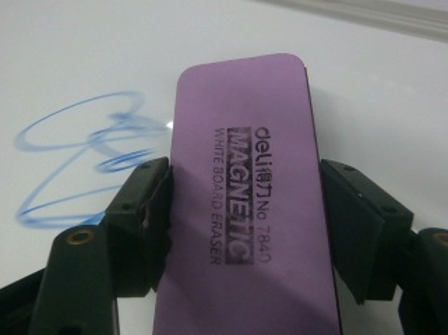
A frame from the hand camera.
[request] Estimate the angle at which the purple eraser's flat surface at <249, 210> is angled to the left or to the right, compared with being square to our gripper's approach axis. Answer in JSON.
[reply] {"direction": "left", "degrees": 14}
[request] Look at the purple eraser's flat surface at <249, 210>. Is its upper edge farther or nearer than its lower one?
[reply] farther
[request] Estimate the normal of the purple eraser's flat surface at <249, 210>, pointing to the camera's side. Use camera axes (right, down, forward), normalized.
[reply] x=-0.14, y=-0.36, z=-0.92
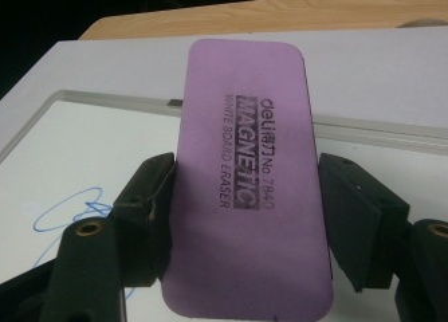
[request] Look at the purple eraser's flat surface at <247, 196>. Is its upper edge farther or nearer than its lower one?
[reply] farther
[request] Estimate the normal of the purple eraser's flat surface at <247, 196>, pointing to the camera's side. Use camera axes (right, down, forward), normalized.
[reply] x=0.02, y=-0.39, z=-0.92
